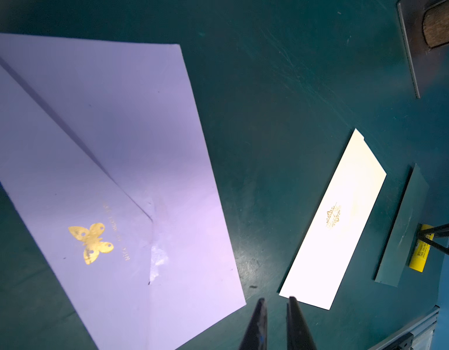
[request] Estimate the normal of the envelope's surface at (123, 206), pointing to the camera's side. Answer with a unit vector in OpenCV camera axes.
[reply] x=0.31, y=0.11, z=-0.94
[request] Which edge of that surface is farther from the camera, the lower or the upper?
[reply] Lower.
